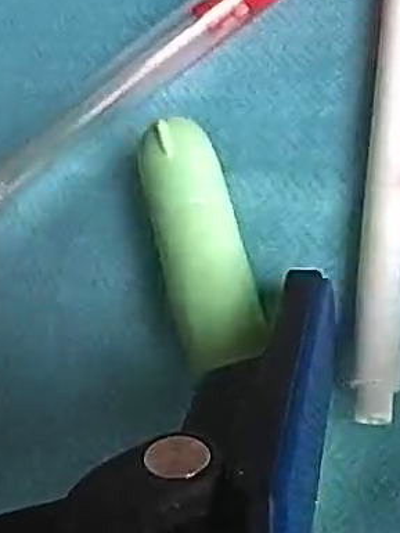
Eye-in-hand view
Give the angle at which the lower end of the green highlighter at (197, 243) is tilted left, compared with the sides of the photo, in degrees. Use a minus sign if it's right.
-15
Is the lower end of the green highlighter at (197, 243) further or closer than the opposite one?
closer
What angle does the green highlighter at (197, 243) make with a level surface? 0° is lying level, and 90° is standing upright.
6 deg
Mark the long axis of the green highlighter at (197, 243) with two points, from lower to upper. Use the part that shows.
(232, 367) and (166, 118)
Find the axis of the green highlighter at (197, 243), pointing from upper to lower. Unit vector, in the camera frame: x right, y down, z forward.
x=0.23, y=0.90, z=-0.37
